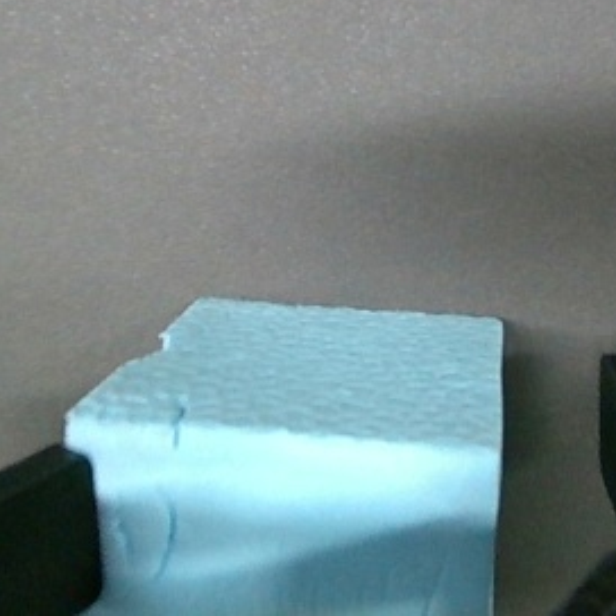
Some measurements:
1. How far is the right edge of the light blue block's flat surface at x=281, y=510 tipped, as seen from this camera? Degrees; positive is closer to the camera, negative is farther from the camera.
16
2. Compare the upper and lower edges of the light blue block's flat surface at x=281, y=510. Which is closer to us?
the upper edge
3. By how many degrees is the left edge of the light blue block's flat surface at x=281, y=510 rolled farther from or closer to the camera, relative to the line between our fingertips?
farther from the camera by 7 degrees
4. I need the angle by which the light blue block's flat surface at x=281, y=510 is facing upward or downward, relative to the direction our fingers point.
downward by 4 degrees
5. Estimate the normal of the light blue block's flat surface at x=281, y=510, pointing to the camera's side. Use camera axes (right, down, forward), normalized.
(-0.22, 0.39, -0.89)
